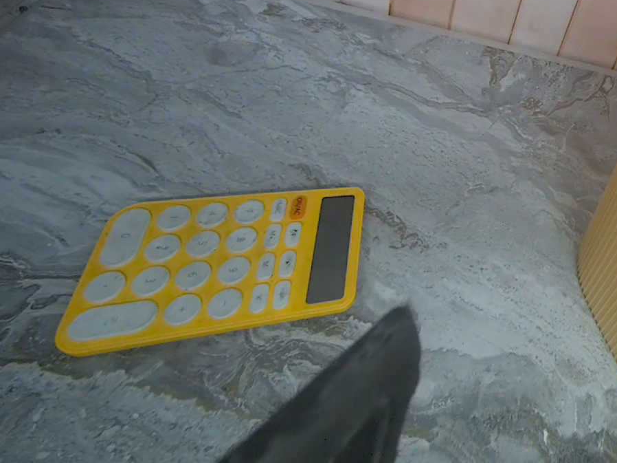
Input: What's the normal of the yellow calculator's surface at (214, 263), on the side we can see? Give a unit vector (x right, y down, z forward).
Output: [-0.14, -0.46, -0.88]
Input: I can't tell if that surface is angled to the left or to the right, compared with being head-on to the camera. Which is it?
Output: To the left
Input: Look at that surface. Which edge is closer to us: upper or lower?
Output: The lower edge
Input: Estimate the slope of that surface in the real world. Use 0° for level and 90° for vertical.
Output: 3 deg
